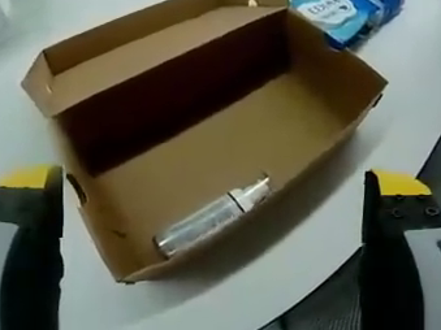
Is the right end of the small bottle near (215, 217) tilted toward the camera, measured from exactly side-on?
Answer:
no
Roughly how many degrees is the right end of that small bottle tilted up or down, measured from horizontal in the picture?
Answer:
up by 31 degrees
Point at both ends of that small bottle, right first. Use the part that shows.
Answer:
(270, 180) and (157, 248)
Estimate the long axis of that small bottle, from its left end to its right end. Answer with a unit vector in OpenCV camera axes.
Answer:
x=0.82, y=-0.50, z=0.28
